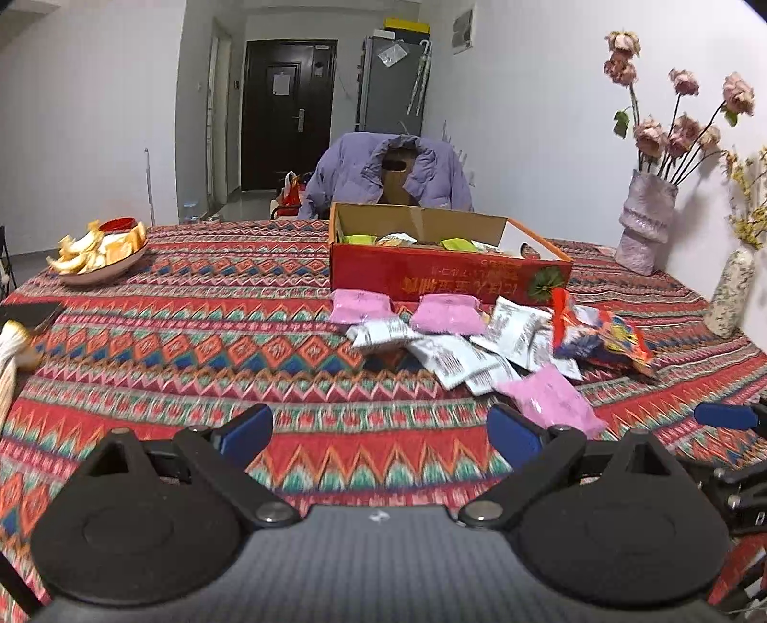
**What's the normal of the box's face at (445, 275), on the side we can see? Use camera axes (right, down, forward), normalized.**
[0.10, 0.52, -0.85]

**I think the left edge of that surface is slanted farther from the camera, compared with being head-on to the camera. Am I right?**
No.

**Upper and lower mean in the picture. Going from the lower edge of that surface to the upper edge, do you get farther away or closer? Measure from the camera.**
Closer.

